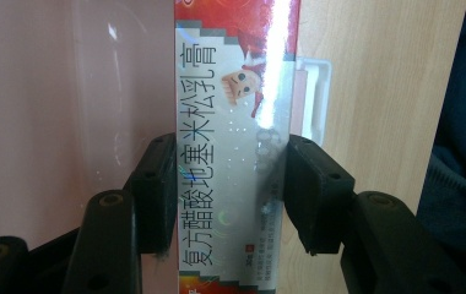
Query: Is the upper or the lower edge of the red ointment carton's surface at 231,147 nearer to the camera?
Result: upper
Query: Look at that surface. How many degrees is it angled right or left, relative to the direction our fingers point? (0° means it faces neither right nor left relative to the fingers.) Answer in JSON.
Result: {"direction": "right", "degrees": 1}
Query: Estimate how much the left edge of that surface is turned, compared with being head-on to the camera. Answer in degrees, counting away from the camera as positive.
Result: -6
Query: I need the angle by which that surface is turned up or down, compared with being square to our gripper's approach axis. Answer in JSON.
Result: {"direction": "up", "degrees": 7}
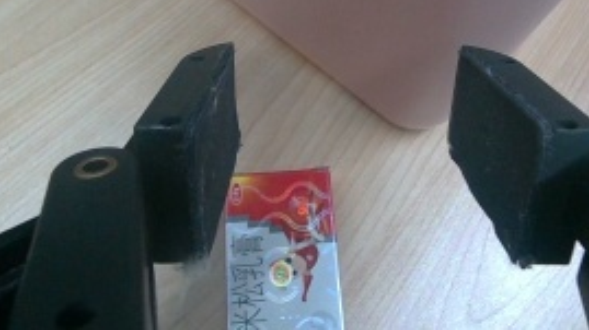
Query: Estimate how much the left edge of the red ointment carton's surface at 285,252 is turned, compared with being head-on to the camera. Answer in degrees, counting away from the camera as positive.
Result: -1
